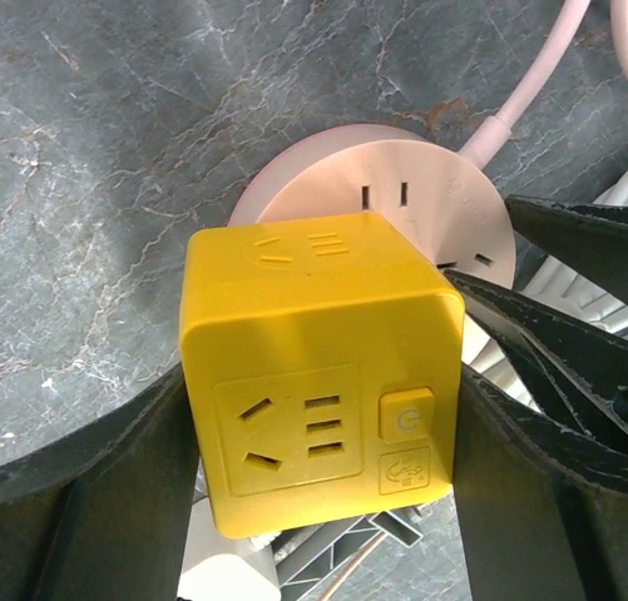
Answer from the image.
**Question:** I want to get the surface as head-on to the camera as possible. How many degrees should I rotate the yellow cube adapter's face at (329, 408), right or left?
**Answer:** Turn it 14° left

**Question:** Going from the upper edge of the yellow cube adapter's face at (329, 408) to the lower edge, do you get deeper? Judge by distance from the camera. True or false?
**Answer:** True

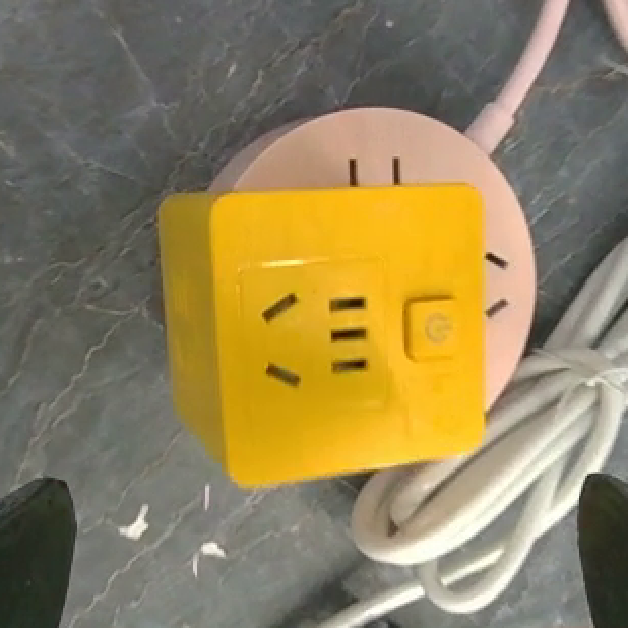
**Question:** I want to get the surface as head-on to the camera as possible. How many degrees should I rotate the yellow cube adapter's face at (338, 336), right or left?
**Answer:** Turn it 19° left

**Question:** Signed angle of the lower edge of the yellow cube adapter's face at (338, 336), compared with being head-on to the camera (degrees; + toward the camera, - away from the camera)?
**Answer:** -8

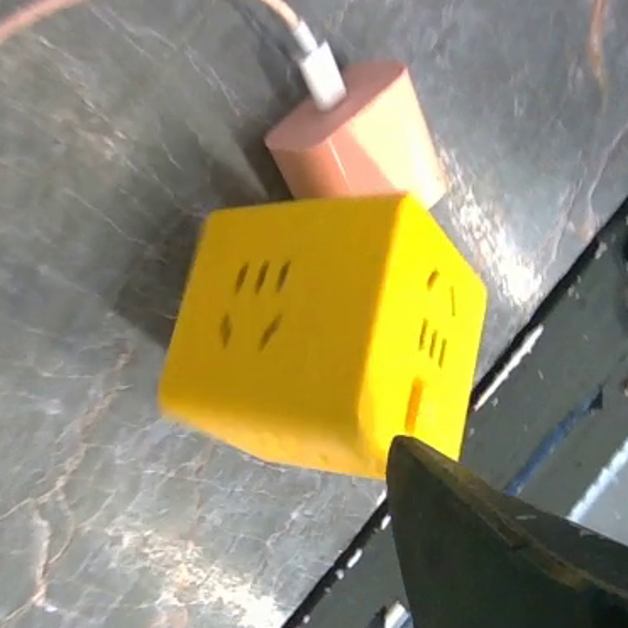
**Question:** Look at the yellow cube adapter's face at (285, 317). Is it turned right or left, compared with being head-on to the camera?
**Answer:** Left

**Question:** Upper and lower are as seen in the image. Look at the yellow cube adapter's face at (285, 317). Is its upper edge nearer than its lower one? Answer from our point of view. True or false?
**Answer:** False

